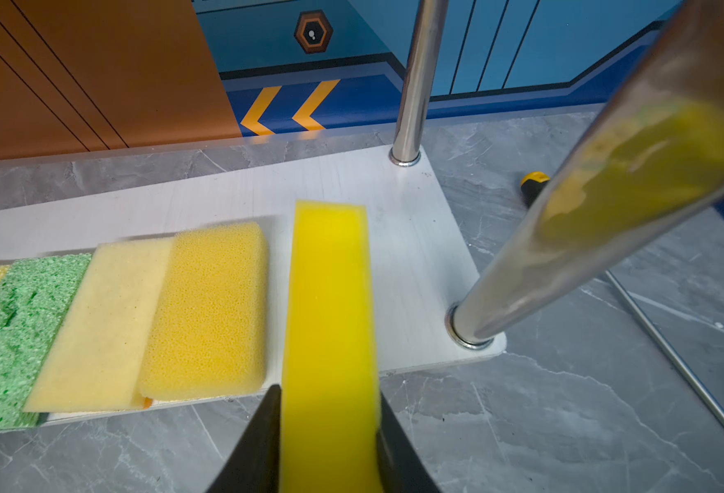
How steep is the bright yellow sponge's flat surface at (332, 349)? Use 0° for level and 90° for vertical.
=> 8°
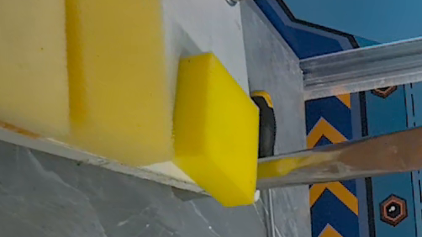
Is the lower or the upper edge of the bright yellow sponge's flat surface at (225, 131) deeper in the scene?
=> upper
